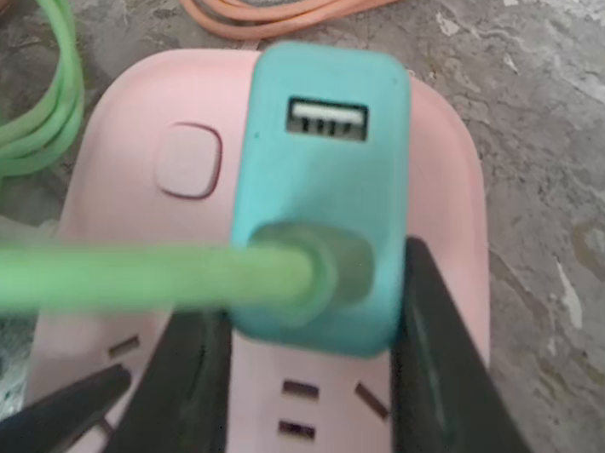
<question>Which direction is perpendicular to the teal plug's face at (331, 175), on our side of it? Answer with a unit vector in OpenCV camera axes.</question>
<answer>(-0.05, 0.05, -1.00)</answer>
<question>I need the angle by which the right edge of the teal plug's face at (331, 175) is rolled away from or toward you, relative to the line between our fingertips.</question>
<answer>4 degrees toward</answer>
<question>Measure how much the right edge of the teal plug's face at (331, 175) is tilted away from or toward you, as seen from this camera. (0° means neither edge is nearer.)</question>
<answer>0 degrees</answer>
